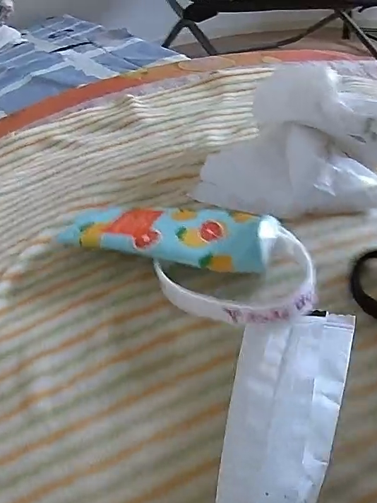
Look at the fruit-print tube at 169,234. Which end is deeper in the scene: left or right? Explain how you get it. Ends: left 58,227; right 280,250
Axis, right to left (right, down, forward): (-0.96, -0.14, 0.26)
Result: the left end
